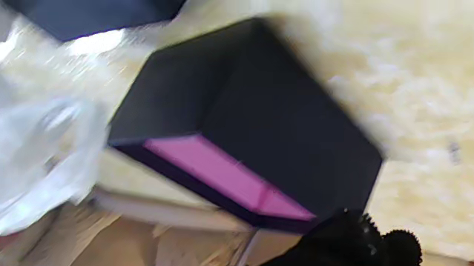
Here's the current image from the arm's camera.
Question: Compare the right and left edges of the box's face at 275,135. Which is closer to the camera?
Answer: the left edge

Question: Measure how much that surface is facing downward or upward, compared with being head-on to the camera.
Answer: 5° upward

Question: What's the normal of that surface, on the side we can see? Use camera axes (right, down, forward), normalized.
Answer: [0.55, -0.07, -0.83]

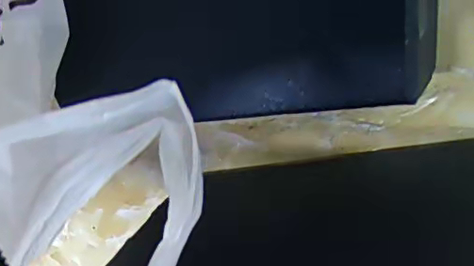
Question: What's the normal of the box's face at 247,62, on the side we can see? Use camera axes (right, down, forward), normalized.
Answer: [-0.40, 0.41, -0.82]

